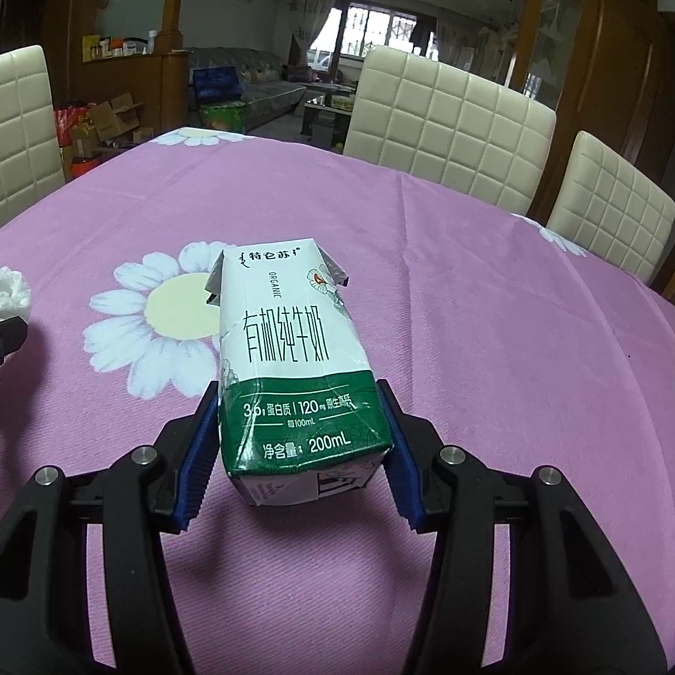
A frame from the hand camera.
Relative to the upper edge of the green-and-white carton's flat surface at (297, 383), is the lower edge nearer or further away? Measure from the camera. Nearer.
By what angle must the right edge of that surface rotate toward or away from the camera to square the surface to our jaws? Turn it toward the camera by 3 degrees.
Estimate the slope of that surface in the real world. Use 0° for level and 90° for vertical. 6 degrees.
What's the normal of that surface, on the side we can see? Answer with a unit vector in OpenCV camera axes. (0.15, -0.61, -0.78)
